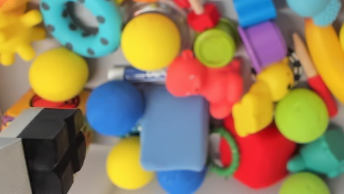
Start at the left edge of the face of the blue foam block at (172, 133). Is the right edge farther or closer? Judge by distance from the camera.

Closer

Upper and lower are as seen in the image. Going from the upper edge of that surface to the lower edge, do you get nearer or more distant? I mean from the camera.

Nearer

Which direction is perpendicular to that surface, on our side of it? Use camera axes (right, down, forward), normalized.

[-0.18, -0.29, -0.94]

